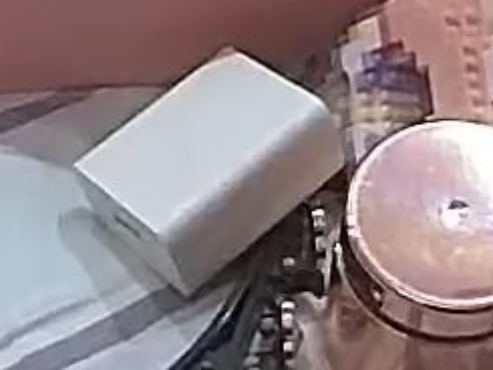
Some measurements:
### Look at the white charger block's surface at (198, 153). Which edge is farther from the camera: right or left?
left

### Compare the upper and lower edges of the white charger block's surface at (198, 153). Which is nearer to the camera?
lower

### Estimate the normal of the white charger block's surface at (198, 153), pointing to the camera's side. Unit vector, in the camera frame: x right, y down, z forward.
[-0.26, -0.66, -0.71]

